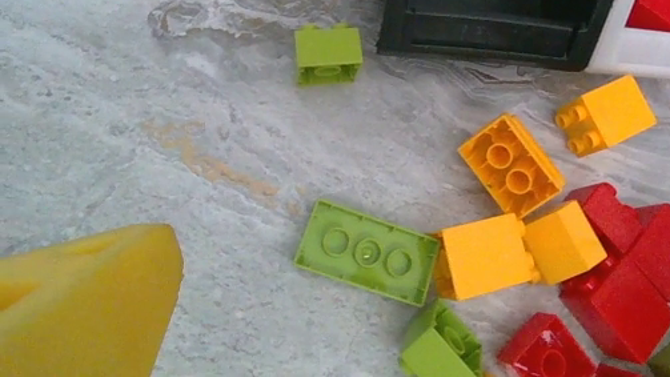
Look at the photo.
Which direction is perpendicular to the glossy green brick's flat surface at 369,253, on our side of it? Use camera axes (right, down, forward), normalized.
[0.06, -0.11, -0.99]
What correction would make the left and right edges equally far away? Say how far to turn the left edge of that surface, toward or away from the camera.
turn it 7 degrees away from the camera
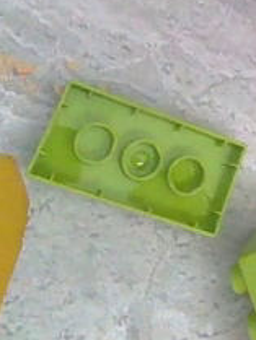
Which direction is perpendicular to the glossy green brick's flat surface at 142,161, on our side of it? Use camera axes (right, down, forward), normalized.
[0.07, 0.04, -1.00]
